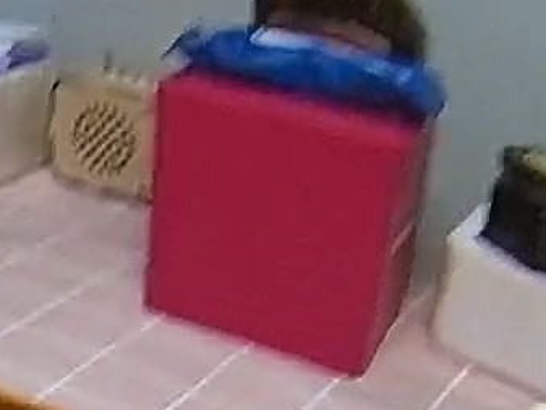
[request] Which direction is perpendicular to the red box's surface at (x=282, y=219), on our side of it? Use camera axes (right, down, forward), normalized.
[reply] x=-0.25, y=0.26, z=-0.93
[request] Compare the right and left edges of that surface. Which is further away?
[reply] left
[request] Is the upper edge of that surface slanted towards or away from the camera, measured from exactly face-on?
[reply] towards
